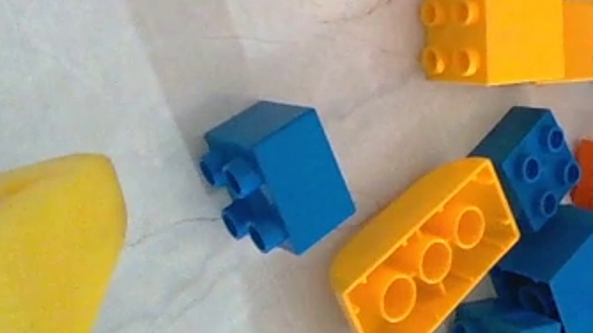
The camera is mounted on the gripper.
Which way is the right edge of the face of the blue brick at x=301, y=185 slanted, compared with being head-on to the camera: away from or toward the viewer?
Away.
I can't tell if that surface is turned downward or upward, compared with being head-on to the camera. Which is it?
Down.
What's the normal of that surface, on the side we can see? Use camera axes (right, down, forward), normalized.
(0.48, 0.11, -0.87)
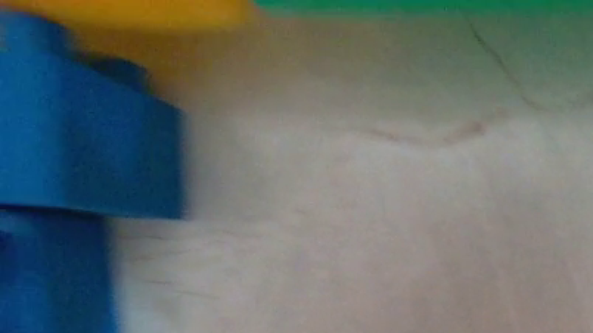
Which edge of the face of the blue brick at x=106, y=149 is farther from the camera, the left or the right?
Right.
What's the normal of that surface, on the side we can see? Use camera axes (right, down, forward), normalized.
(0.93, 0.00, -0.37)
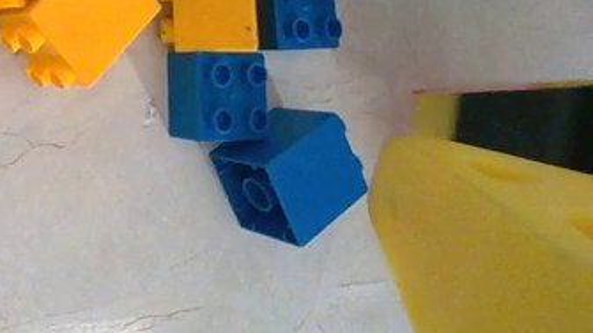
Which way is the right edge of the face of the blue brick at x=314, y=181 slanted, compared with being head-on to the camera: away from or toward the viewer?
Away.
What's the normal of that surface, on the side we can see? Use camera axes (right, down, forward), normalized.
(0.71, 0.08, -0.70)
